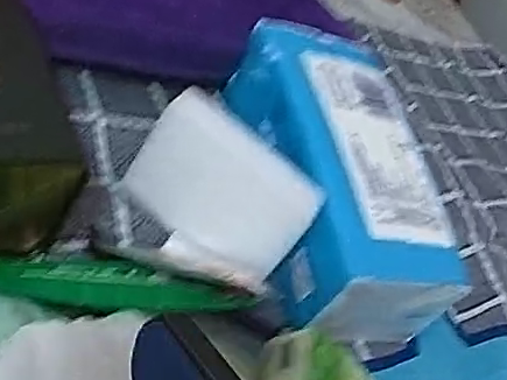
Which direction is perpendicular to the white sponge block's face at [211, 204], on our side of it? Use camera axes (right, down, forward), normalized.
(-0.27, 0.32, -0.91)

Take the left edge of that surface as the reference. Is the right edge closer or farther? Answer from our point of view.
Closer.

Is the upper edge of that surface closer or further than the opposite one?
Closer.

